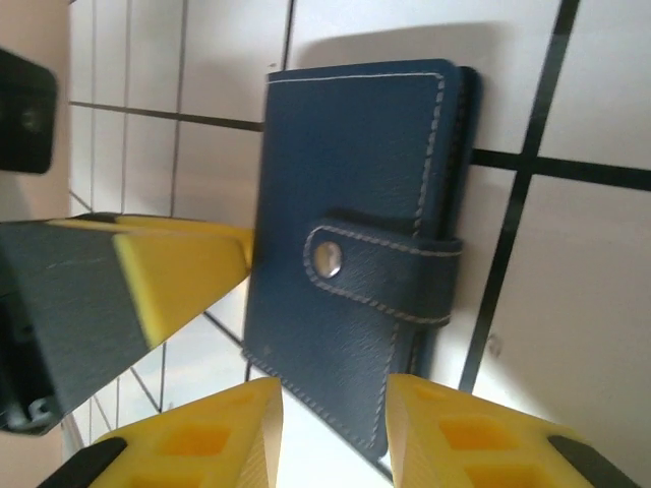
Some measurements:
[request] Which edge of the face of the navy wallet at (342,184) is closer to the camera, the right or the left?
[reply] the right edge
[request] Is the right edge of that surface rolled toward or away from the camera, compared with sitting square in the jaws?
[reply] toward the camera
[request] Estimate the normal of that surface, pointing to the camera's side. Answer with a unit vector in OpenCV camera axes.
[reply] x=-0.71, y=0.04, z=-0.71
